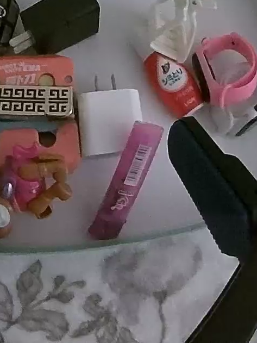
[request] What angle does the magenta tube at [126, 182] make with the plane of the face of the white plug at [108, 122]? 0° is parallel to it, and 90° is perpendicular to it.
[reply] 26 degrees
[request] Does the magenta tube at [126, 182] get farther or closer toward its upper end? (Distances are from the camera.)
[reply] closer
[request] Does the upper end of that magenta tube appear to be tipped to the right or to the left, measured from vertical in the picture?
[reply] right
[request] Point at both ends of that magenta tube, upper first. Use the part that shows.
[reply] [149, 122] and [99, 241]
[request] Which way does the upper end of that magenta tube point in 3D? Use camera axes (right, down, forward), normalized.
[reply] x=0.33, y=-0.89, z=-0.31
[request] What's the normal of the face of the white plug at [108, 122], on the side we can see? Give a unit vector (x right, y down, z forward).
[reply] x=0.19, y=-0.09, z=-0.98
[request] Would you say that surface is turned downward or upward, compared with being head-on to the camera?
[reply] up
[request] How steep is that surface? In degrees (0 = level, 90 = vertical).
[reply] 1 degree
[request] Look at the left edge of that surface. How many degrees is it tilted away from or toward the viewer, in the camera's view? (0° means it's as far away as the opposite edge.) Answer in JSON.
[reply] {"direction": "toward", "degrees": 8}
